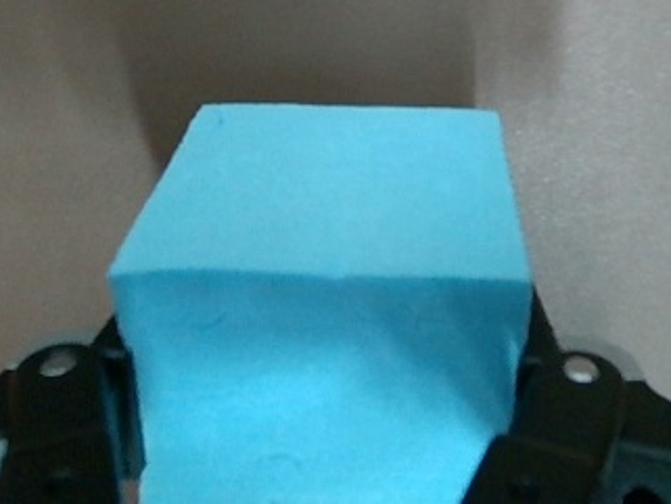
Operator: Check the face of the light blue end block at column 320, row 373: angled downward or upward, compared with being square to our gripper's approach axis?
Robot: Down.
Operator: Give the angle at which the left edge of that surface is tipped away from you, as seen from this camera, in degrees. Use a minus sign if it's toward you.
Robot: 6
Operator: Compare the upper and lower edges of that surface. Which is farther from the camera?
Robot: Lower.
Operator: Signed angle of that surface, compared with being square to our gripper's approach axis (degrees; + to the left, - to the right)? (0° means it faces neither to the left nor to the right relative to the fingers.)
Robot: 1
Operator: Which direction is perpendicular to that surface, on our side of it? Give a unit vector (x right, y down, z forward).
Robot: x=-0.07, y=0.51, z=-0.86
